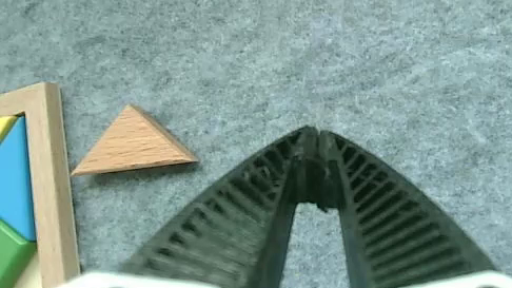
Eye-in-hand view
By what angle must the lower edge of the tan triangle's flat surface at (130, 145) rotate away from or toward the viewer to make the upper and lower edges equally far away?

Turn it 4 deg away from the viewer

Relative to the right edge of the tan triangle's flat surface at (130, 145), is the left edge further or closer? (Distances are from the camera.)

Further

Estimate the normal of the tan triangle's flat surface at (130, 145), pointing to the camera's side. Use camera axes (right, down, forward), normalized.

[-0.30, -0.04, -0.95]

